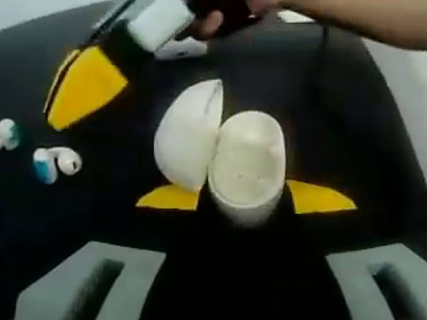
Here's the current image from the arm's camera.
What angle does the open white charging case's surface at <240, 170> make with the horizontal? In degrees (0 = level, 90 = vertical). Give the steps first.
Normal (right, down, forward): (0.04, -0.70, -0.71)
Up: (-0.02, -0.77, -0.64)
Result: 6 degrees
